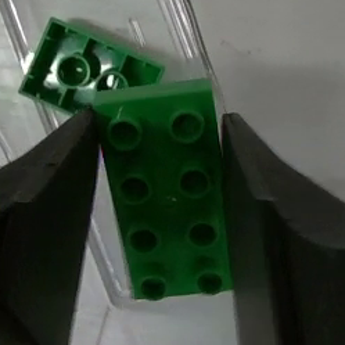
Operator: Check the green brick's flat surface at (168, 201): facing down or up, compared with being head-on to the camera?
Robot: down
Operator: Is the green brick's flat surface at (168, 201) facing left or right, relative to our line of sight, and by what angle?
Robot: 1° left
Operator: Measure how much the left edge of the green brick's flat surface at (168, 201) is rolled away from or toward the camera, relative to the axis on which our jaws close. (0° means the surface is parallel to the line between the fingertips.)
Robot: 0°
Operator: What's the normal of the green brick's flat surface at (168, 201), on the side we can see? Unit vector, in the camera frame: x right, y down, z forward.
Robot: [-0.01, 0.48, -0.88]
